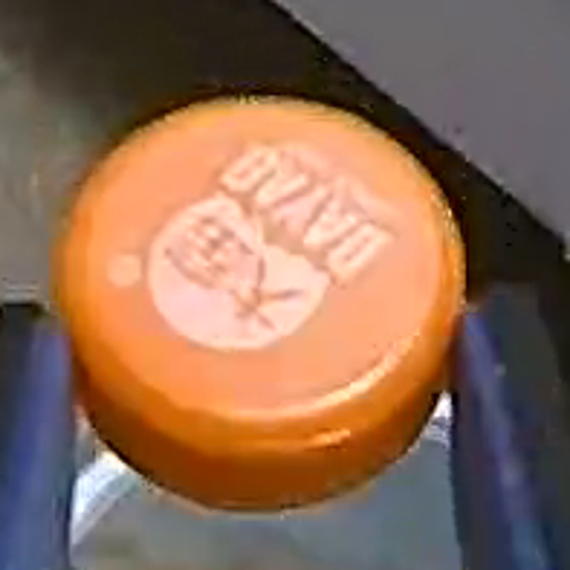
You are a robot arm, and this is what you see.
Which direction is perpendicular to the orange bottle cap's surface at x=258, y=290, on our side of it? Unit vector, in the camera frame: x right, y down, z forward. x=-0.05, y=-0.43, z=-0.90
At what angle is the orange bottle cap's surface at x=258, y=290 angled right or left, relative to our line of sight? 4 degrees left
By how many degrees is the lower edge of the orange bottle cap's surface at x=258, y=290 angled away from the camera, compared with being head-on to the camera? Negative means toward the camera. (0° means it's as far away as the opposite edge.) -25
